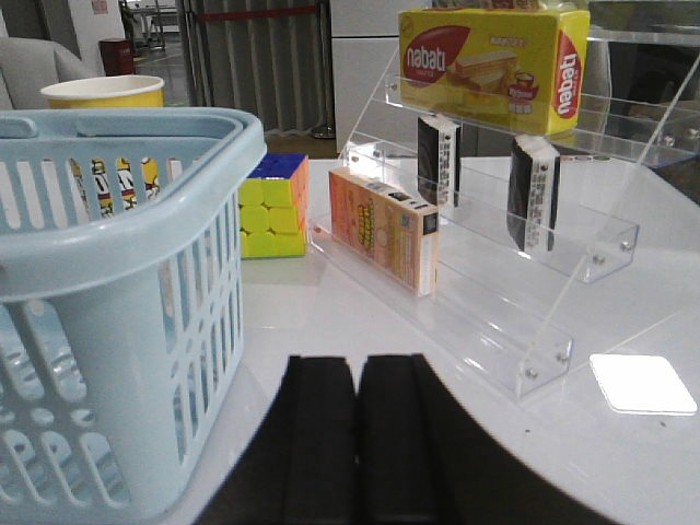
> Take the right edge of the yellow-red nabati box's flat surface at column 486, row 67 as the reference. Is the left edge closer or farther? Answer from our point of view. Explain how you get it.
Normal (right, down, forward): x=-0.85, y=0.29, z=-0.44
Result: farther
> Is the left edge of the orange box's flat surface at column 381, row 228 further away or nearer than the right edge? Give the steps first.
Normal (right, down, forward): x=-0.85, y=0.26, z=-0.46
Result: further away
